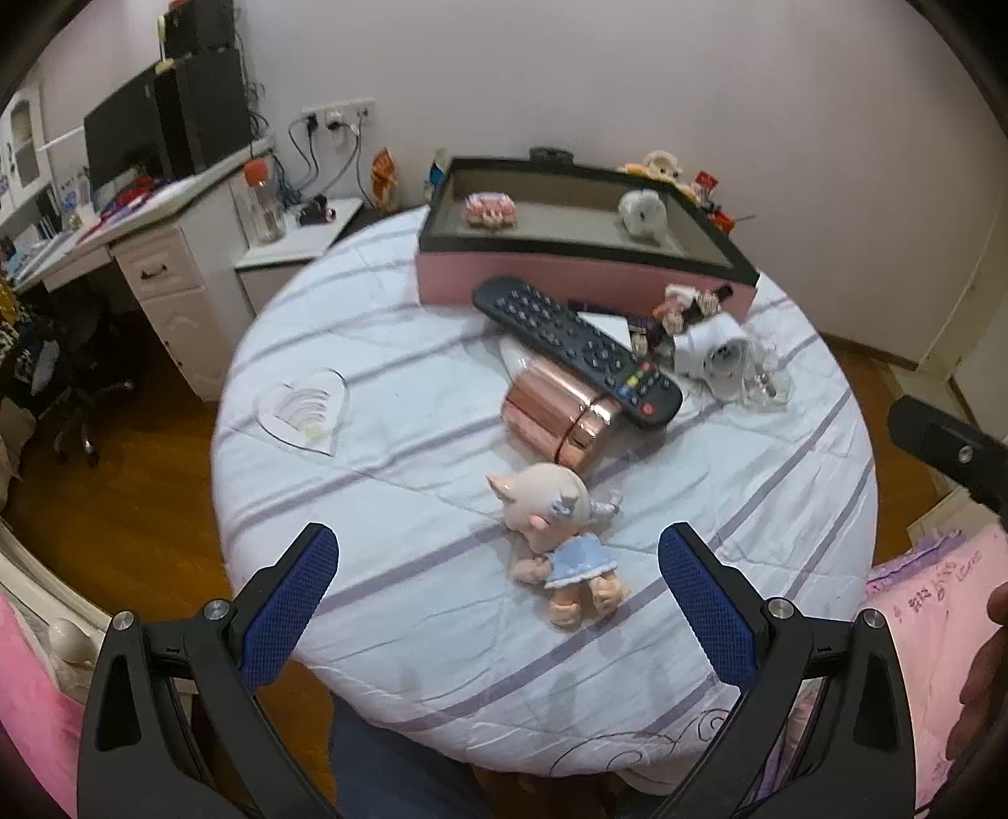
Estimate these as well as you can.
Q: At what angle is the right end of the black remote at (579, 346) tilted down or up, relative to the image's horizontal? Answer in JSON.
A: {"direction": "down", "degrees": 35}
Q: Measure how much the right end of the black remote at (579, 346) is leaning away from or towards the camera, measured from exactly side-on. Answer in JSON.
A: {"direction": "towards", "degrees": 20}
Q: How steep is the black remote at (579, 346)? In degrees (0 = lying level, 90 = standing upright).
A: 2°
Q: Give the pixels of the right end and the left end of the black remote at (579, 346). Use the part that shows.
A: (673, 417) and (480, 280)
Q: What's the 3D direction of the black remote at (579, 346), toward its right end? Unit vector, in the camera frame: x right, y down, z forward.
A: [0.71, 0.60, -0.37]
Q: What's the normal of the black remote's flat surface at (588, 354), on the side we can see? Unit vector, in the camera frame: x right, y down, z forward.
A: [0.08, -0.58, -0.81]
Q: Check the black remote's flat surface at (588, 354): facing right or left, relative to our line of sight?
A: right
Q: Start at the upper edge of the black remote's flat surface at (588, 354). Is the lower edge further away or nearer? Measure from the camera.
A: nearer
